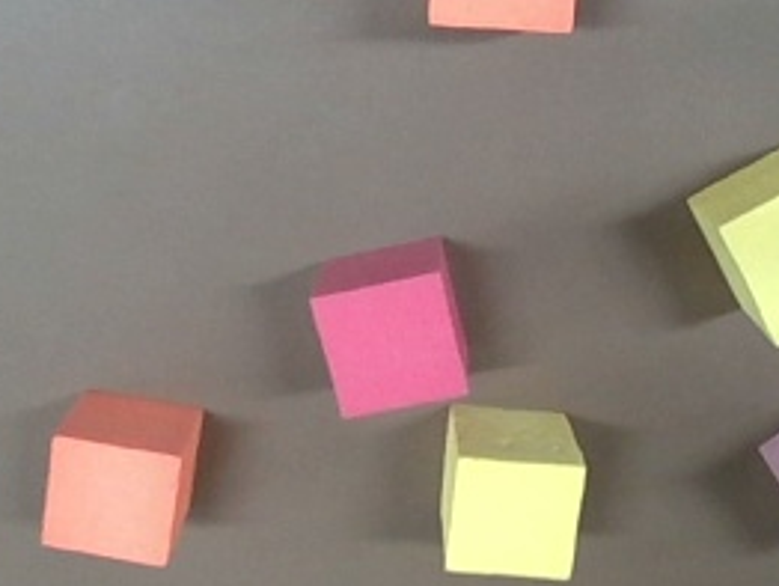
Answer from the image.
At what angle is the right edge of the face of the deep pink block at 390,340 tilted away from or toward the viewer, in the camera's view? 2° toward the viewer.
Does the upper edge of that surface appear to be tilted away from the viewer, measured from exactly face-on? No.
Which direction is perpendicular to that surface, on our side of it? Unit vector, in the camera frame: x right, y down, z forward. (-0.03, 0.29, -0.96)
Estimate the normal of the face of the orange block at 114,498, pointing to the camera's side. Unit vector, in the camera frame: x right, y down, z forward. (-0.02, 0.29, -0.96)
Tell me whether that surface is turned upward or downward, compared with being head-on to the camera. Downward.
